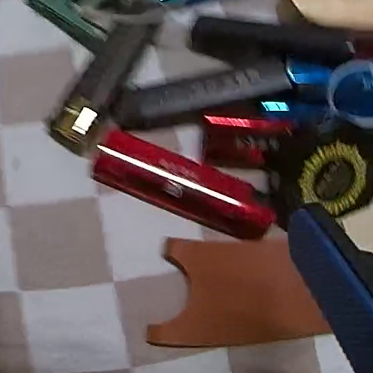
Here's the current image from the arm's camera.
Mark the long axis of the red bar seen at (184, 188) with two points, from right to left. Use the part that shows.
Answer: (273, 227) and (96, 147)
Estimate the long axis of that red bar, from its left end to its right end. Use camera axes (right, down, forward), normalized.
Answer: (0.91, 0.42, 0.04)
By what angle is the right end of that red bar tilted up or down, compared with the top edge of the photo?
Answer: down by 24°
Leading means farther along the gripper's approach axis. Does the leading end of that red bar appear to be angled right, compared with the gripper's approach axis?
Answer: no
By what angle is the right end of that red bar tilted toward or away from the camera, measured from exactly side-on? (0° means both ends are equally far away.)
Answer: away by 3°
